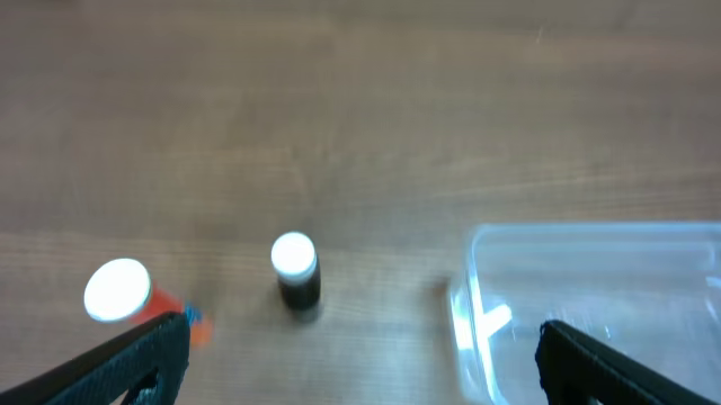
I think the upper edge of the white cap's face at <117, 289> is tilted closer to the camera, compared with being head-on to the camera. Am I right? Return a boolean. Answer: False
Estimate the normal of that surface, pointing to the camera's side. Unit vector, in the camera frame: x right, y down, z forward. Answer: x=0.07, y=-0.44, z=-0.90
